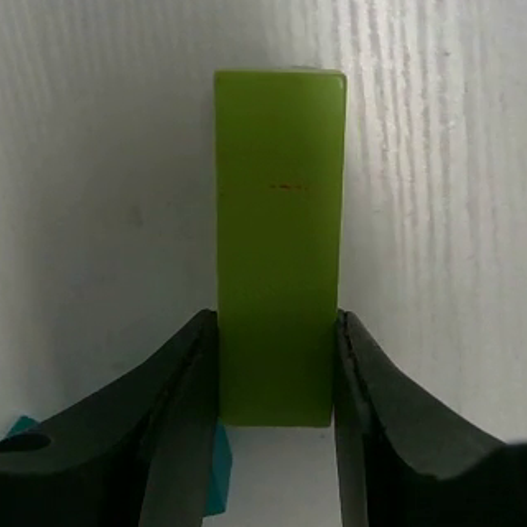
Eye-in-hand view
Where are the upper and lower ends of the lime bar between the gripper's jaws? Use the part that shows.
[279, 71] and [278, 426]
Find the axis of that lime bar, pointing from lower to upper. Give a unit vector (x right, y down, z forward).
(0.00, -0.95, -0.31)
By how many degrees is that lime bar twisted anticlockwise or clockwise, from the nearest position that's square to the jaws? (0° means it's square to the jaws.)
0 degrees
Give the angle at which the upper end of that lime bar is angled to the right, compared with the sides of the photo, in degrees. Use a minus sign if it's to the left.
0
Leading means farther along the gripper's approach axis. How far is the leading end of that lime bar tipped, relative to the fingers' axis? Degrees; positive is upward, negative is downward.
56
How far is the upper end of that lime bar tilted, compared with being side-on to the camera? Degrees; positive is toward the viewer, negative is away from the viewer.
18
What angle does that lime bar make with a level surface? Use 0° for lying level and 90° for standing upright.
2 degrees
